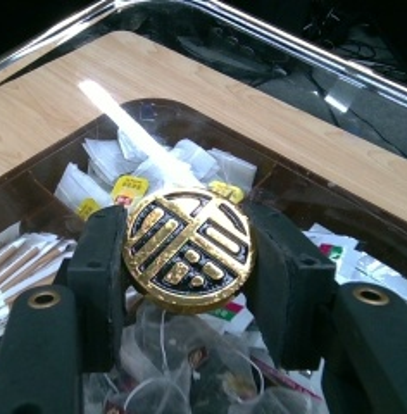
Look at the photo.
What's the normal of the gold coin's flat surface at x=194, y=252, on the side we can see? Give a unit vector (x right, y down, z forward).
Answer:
(0.04, -0.49, -0.87)
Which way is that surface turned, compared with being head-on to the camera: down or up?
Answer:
up
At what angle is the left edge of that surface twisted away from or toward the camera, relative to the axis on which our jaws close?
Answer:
5 degrees away
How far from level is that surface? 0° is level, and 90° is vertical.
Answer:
11 degrees
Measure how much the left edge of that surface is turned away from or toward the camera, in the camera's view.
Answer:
1 degree toward
